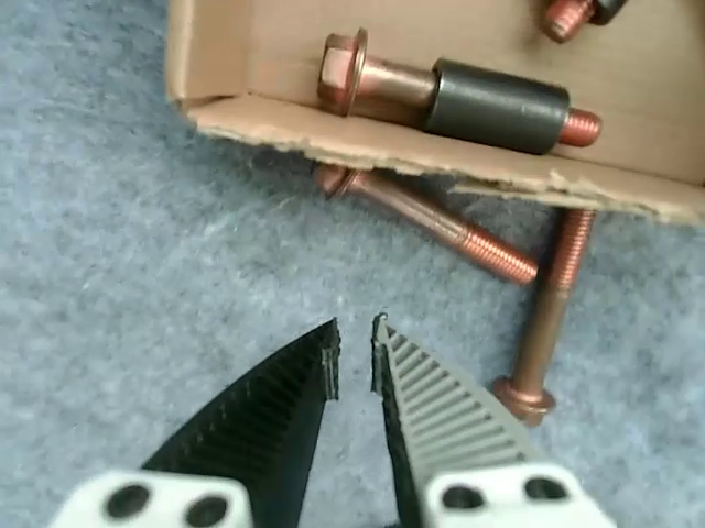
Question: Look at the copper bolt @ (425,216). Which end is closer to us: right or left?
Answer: Left.

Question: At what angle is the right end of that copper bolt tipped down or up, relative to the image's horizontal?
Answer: Down by 28°.

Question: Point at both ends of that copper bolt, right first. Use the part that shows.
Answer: (535,275) and (320,159)

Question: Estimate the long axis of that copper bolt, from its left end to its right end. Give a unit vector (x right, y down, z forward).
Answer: [0.86, 0.41, 0.31]

